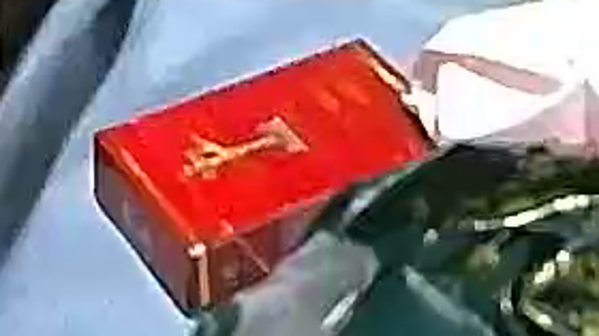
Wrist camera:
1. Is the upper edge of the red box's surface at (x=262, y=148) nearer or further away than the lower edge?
further away
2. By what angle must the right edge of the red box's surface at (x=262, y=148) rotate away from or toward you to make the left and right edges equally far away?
turn it away from me by 2 deg
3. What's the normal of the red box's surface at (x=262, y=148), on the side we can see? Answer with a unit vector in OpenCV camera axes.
(-0.01, -0.76, -0.65)
